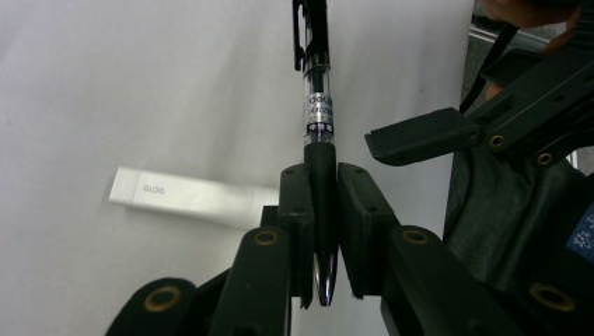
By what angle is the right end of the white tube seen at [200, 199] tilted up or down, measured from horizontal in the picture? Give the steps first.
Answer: Ends: right [276, 212]; left [113, 183]
Result: down by 10°
